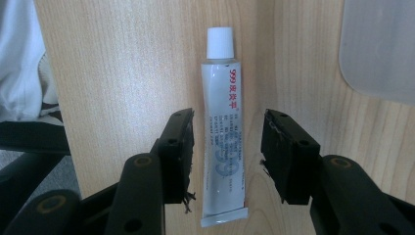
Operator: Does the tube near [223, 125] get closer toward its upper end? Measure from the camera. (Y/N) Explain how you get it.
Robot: Ends: upper [219, 27]; lower [227, 226]
Axis, lower to upper (right, down, forward): x=-0.06, y=-0.94, z=-0.34
Result: Y
